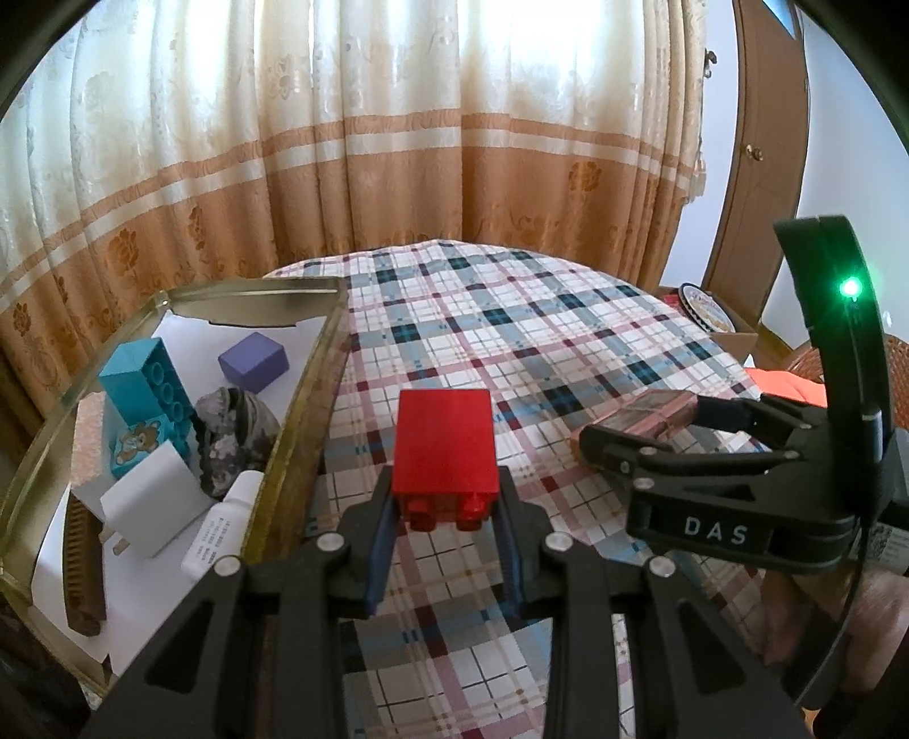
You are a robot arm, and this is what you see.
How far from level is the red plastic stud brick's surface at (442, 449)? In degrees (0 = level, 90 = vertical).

11 degrees

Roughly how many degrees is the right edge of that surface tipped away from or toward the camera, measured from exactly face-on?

away from the camera by 1 degree

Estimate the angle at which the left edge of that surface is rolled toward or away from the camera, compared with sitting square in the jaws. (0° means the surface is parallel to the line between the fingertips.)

0 degrees

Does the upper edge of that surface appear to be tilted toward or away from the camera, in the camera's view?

away from the camera

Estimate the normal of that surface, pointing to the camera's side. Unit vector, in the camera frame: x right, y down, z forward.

(0.04, -0.63, -0.78)

